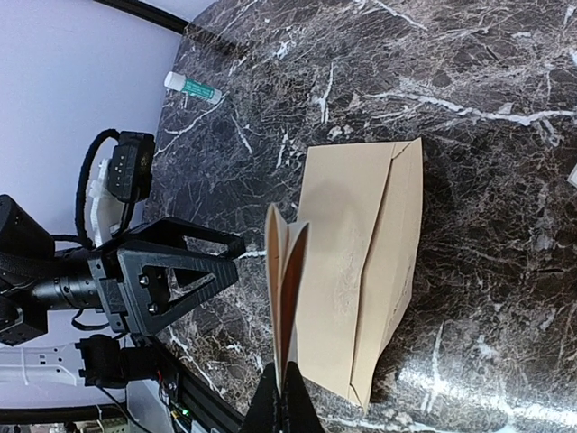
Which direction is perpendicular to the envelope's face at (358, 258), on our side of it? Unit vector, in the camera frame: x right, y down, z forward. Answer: x=-0.69, y=-0.14, z=-0.71
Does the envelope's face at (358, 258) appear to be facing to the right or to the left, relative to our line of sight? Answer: Left.
